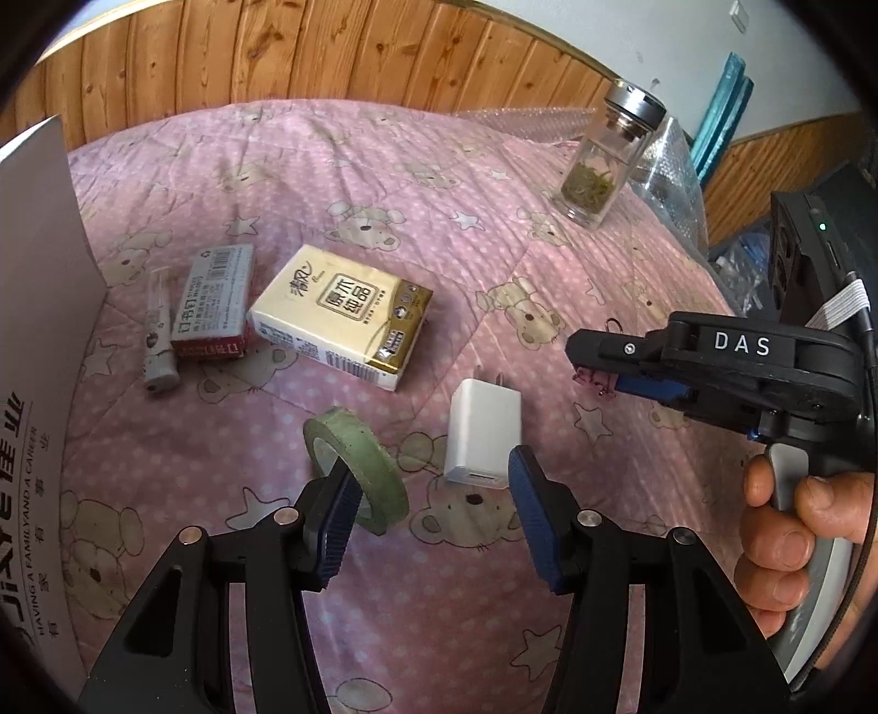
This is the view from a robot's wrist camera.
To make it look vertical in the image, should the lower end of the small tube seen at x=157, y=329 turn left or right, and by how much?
turn it 2° left
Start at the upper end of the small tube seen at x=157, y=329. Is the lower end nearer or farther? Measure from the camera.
nearer
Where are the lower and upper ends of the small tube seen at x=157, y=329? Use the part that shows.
x=162, y=391 and x=158, y=267
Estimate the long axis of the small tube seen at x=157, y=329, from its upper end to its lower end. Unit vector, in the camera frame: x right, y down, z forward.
x=0.52, y=0.76, z=-0.39
